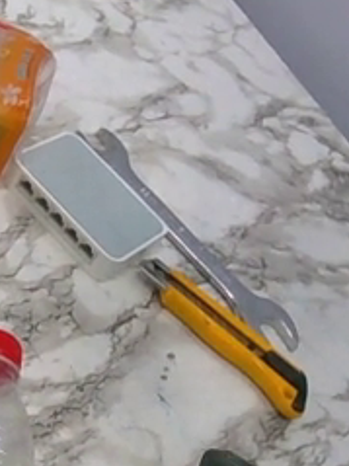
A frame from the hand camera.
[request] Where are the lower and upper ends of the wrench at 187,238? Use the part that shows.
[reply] 291,351 and 83,126
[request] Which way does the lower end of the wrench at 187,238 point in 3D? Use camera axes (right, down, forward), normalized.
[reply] [0.66, 0.73, -0.18]
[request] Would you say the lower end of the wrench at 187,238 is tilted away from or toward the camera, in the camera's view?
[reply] toward the camera
